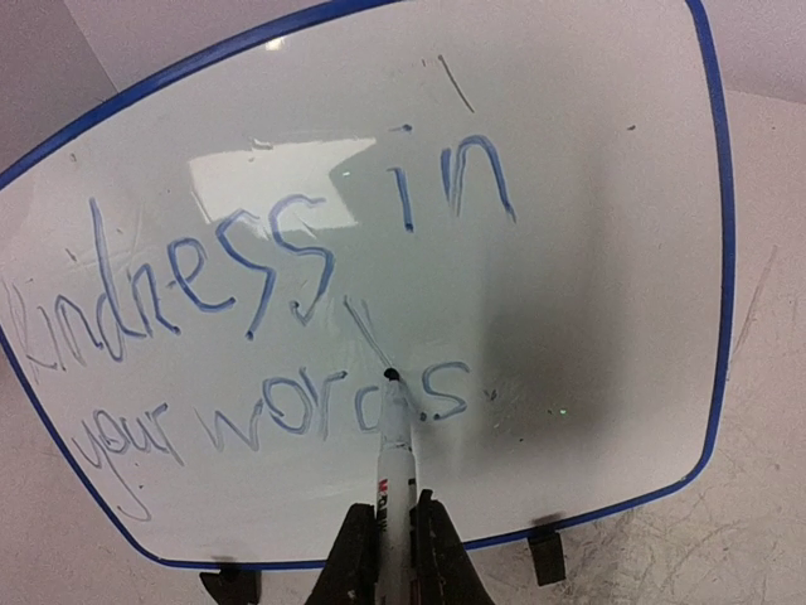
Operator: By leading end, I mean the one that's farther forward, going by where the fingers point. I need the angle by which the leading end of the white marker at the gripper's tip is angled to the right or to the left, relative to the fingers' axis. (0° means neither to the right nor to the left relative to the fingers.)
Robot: 0°
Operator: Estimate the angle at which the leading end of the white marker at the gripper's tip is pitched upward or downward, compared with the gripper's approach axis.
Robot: 6° downward
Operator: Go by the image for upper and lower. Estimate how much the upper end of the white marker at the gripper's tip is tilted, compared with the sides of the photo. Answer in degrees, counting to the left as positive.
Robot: 0
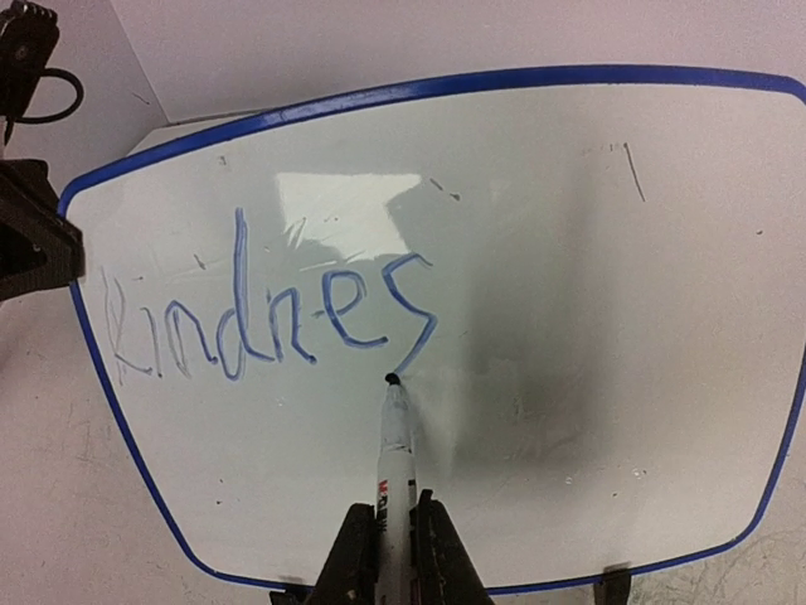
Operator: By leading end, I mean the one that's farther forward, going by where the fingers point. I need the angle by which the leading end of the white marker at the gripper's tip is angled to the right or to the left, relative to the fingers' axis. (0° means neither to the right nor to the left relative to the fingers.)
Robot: 0°
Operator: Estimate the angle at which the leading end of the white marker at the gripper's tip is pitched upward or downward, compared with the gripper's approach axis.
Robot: 13° downward
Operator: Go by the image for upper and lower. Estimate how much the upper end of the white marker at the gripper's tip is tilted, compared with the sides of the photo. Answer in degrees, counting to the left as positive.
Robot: 0
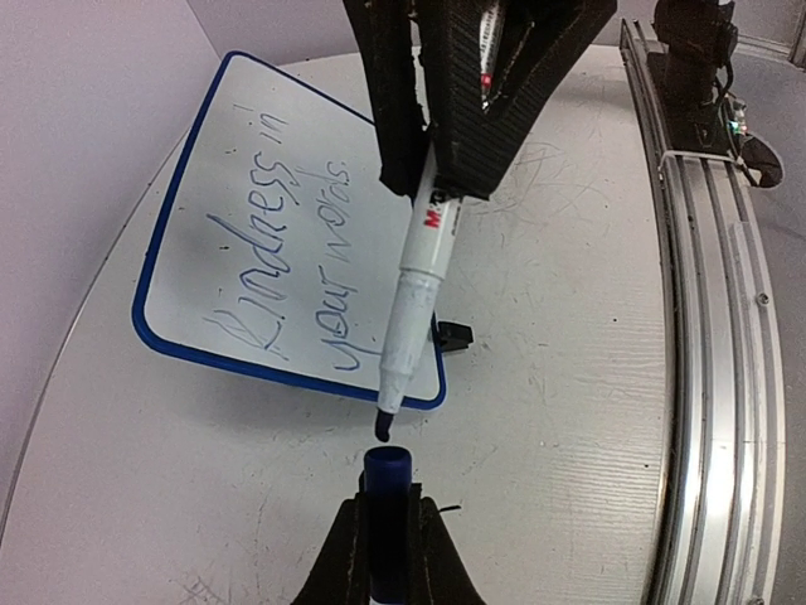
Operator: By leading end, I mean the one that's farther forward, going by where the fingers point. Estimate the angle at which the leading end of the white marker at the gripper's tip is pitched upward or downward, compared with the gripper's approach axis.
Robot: 66° upward
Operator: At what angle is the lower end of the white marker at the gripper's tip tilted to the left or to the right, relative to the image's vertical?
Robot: 13° to the left
